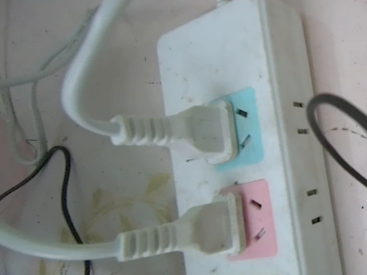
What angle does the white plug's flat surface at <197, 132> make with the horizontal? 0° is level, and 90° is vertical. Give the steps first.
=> Normal (right, down, forward): x=0.19, y=-0.13, z=-0.97
Up: x=-0.84, y=0.00, z=-0.54
Result: 69°.
